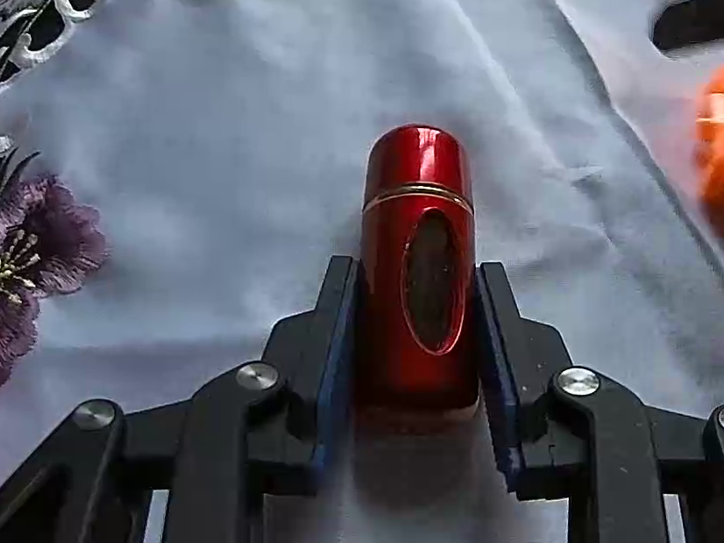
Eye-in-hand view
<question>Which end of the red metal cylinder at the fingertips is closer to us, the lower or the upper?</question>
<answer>Lower.</answer>
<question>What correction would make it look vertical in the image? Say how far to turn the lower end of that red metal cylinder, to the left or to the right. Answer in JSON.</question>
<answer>{"turn": "right", "degrees": 2}</answer>
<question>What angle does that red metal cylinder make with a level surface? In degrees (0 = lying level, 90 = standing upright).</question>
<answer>6°.</answer>
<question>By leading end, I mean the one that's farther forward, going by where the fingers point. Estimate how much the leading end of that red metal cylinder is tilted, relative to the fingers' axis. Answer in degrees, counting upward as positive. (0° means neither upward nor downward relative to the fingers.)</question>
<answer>39</answer>
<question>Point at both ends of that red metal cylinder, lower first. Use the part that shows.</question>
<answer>column 410, row 419 and column 421, row 125</answer>
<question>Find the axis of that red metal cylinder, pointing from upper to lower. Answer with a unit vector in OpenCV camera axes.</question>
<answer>x=-0.08, y=0.93, z=-0.35</answer>
